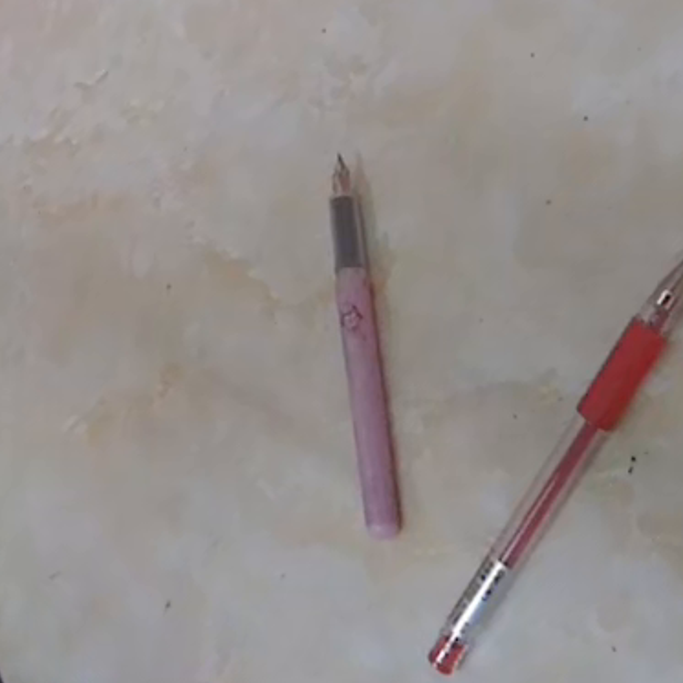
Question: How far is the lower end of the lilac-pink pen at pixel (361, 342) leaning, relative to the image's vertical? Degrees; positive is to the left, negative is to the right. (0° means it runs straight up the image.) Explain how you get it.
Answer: Ends: lower (385, 536); upper (337, 158)
Result: -7

